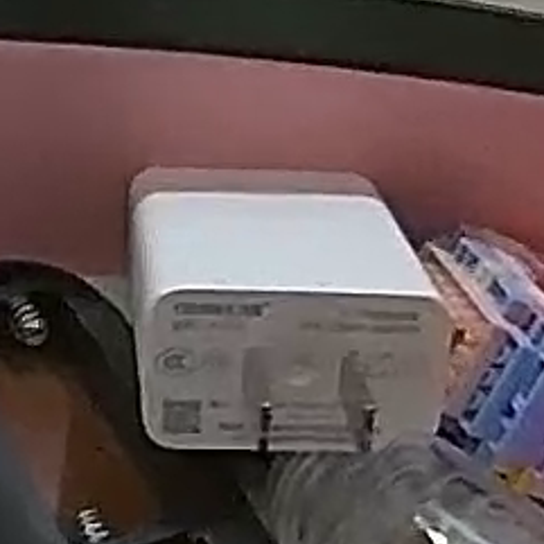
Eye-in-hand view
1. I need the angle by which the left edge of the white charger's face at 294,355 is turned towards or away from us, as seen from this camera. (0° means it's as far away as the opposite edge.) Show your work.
Normal (right, down, forward): x=0.14, y=0.28, z=-0.95
Result: Towards by 9°
